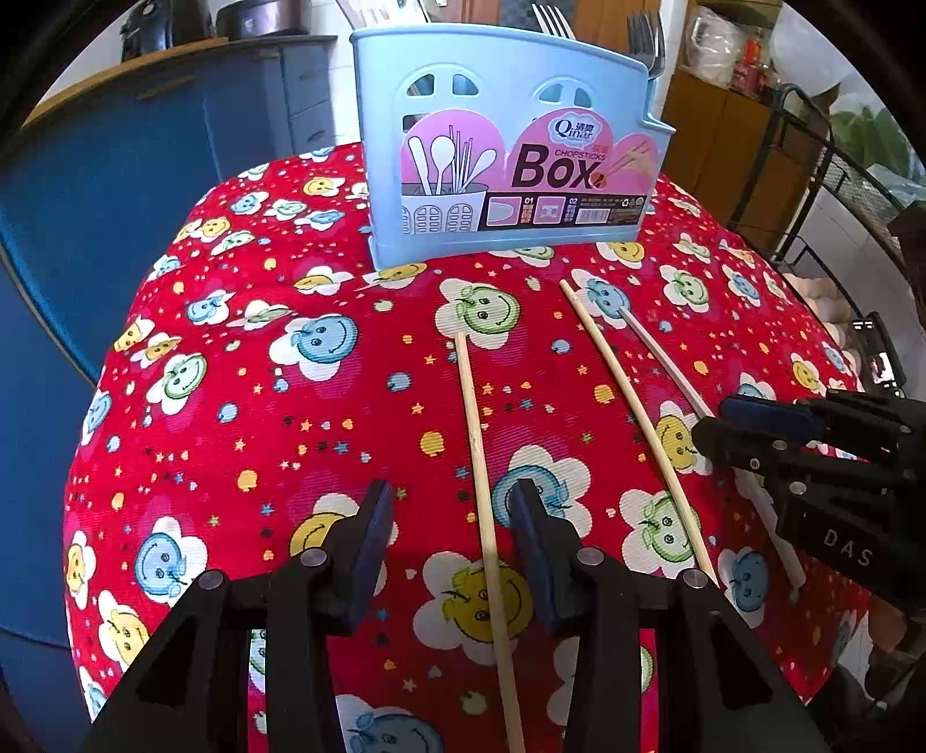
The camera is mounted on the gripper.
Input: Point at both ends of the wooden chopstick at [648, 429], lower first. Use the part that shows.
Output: [712, 588] and [560, 280]
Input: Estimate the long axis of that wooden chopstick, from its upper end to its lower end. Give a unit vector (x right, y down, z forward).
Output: (0.27, 0.79, -0.55)
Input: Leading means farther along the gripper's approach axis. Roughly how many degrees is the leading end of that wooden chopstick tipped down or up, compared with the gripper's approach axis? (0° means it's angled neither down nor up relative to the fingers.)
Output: 43° up
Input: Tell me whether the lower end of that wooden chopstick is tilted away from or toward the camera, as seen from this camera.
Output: toward the camera
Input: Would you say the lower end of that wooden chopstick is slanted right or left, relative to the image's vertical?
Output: right
